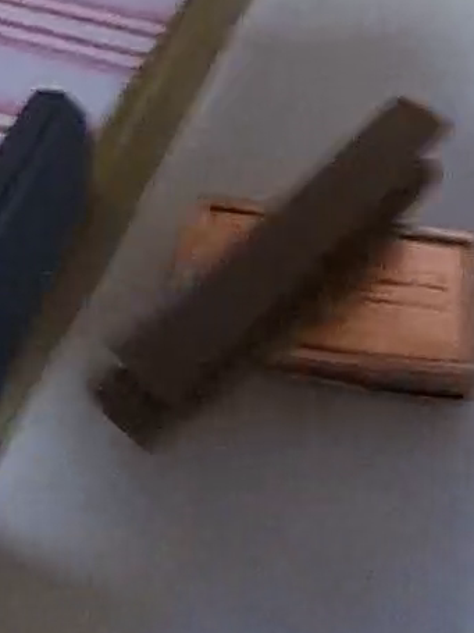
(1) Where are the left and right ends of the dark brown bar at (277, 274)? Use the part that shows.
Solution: (107, 416) and (440, 120)
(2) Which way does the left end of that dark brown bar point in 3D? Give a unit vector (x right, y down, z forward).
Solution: [-0.71, 0.65, -0.26]
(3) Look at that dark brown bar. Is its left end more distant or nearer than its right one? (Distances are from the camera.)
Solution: Nearer.
